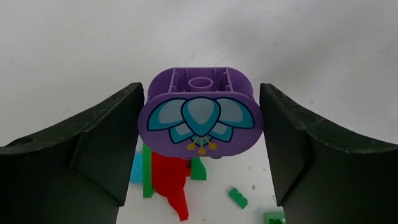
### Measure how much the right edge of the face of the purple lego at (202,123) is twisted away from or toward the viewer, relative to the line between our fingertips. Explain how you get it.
Normal (right, down, forward): (-0.01, 0.50, -0.87)
Line between the fingertips: (1.00, 0.00, -0.05)
Result: Away by 2 degrees.

